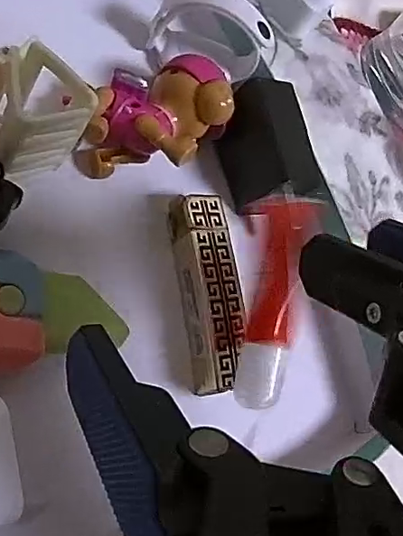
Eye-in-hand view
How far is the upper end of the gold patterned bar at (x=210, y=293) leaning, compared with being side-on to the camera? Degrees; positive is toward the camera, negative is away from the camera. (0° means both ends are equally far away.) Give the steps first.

Ends: upper (x=196, y=192); lower (x=218, y=394)
Axis, lower to upper (right, down, forward): (-0.13, -0.96, 0.25)
Result: -12

